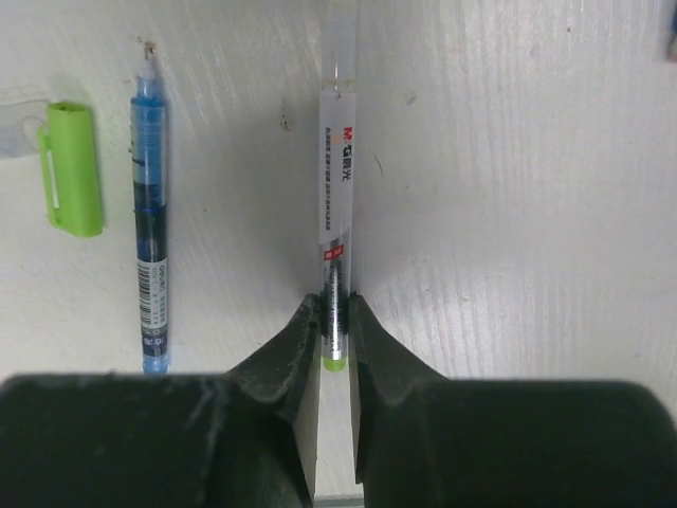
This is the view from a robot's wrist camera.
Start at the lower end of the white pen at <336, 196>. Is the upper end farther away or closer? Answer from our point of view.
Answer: closer
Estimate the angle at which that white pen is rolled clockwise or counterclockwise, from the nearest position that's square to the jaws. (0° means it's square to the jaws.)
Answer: clockwise by 1 degree
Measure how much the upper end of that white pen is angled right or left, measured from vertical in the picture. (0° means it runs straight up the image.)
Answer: right by 1 degree
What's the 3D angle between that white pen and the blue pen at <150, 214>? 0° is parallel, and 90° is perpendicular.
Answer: 12 degrees
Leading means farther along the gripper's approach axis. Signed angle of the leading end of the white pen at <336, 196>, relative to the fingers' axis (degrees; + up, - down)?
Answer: 63
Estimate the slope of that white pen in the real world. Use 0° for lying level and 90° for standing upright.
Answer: 6 degrees
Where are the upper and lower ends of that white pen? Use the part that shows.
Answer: <338, 0> and <334, 371>
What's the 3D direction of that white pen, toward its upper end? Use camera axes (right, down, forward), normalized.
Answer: x=0.01, y=-0.92, z=-0.39
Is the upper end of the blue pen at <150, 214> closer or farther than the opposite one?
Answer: closer
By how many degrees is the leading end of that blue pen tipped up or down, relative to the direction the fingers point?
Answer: up by 68 degrees
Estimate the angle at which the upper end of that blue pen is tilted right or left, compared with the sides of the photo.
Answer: left by 1 degree
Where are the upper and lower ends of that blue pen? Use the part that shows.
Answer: <149, 43> and <153, 374>
